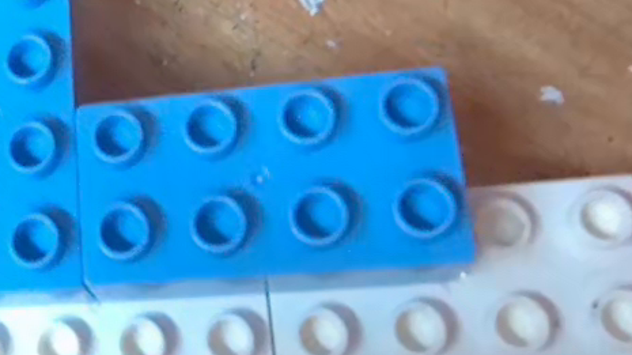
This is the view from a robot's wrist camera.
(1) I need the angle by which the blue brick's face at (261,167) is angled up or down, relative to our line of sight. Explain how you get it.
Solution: Normal (right, down, forward): [0.07, -0.24, -0.97]
Result: 14° up.
